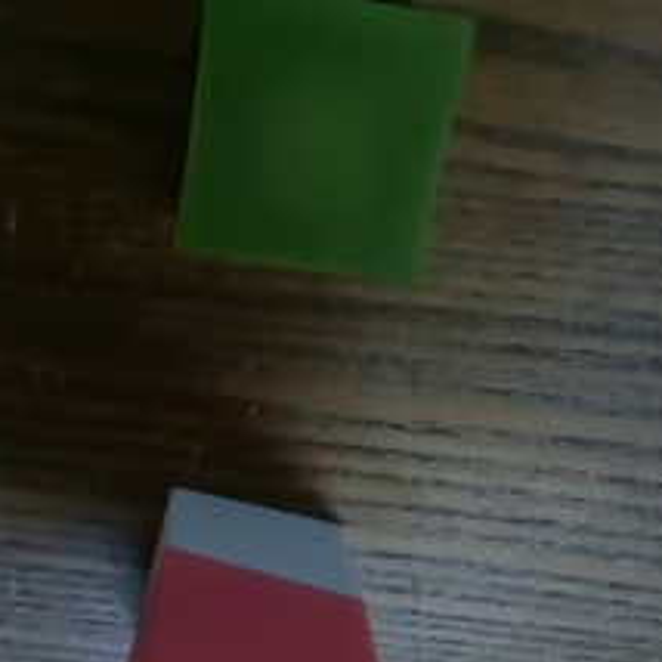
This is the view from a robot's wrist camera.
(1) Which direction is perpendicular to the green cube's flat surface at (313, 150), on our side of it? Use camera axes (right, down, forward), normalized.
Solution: (0.12, 0.20, -0.97)
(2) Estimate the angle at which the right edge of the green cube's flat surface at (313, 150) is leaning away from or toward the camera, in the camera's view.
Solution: 6 degrees away from the camera
